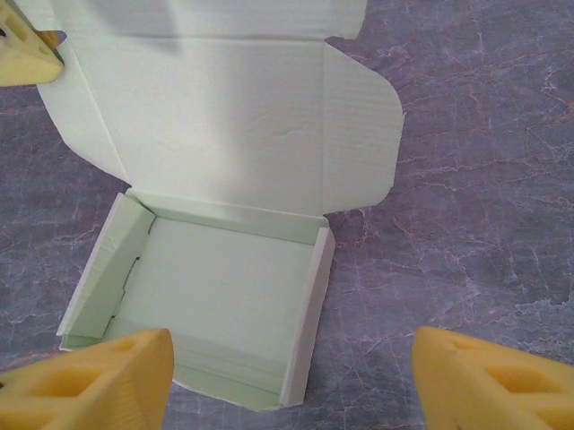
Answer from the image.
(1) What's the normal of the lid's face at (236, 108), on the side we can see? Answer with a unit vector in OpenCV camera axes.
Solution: x=-0.32, y=0.66, z=-0.68
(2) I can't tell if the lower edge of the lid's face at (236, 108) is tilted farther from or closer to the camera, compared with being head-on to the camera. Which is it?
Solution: Farther from the camera.
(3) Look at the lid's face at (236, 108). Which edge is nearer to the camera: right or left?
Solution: The right edge.
